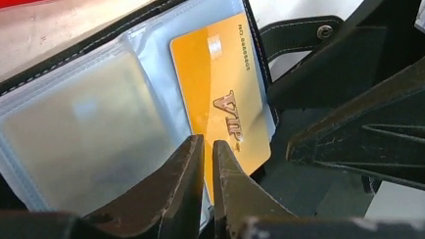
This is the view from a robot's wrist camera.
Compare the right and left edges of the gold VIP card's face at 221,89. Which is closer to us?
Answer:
Left.
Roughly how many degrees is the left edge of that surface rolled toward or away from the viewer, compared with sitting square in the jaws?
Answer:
Toward by 46 degrees.
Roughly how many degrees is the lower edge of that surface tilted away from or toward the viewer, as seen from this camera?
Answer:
Away by 3 degrees.
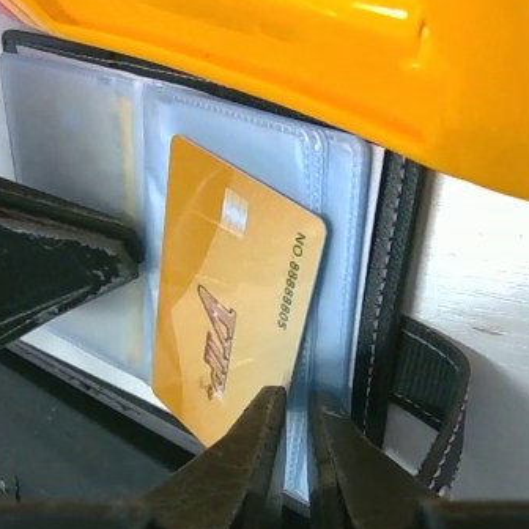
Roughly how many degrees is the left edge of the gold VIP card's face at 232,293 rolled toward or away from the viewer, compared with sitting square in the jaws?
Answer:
Away by 44 degrees.
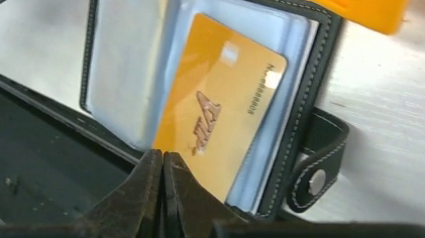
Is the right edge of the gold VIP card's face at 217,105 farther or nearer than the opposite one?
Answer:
Nearer.
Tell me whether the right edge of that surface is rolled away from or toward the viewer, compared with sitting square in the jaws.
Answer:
Toward.
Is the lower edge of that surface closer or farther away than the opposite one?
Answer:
Farther away.
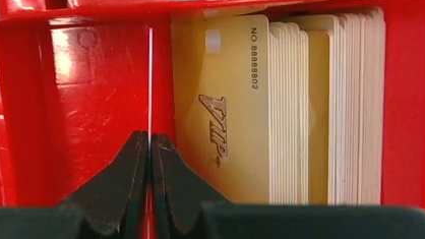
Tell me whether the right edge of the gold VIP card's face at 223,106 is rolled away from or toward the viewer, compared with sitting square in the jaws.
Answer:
Toward.
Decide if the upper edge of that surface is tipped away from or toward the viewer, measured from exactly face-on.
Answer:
Toward.
